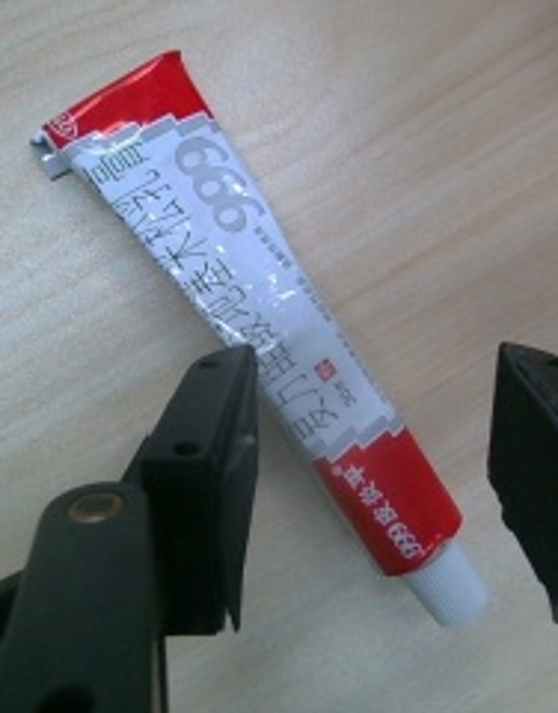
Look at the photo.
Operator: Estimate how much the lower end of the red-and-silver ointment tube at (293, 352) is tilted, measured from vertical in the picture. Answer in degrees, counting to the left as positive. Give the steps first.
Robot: Ends: lower (472, 617); upper (110, 80)
Result: -34
